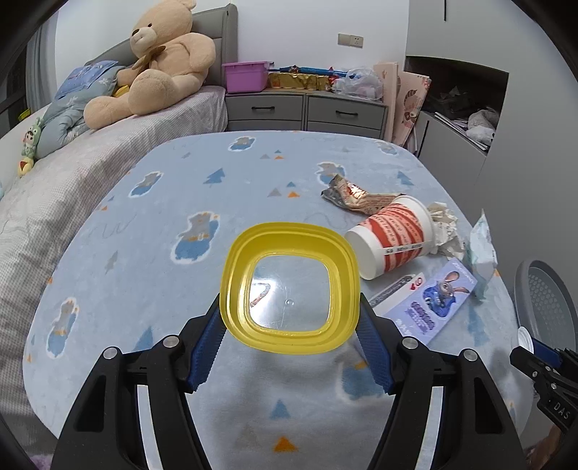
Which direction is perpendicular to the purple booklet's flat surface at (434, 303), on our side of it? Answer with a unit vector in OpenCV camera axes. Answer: [0.02, -0.71, -0.70]
